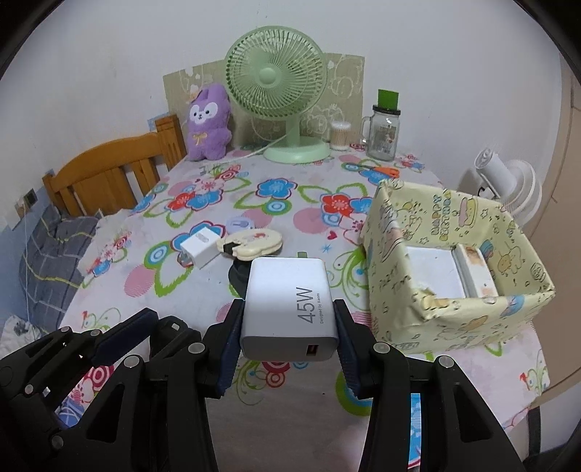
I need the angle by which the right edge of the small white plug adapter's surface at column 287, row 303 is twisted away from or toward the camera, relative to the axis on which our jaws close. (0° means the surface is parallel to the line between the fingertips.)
1 degree away
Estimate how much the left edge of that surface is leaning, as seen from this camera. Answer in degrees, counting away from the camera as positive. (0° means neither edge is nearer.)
-1
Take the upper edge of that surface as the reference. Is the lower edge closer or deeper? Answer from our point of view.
closer
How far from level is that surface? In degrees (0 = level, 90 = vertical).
7 degrees
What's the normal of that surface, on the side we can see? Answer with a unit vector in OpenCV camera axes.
x=0.02, y=-0.82, z=-0.58
